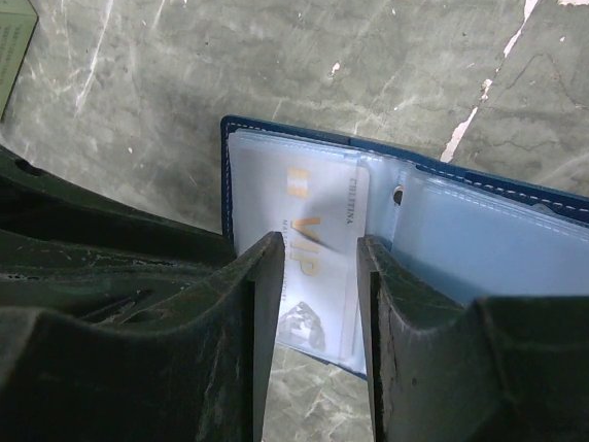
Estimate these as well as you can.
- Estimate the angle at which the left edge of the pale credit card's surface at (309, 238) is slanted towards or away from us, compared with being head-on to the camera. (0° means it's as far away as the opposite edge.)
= 26 degrees away
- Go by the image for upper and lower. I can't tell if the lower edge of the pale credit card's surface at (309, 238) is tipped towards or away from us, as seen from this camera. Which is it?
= Away
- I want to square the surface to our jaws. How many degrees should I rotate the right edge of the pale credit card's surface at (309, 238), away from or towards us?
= Turn it 20 degrees away from us
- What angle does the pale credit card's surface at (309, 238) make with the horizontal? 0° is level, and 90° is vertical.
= 10 degrees
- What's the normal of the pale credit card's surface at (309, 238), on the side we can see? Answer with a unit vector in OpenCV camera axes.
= [-0.44, 0.37, -0.82]
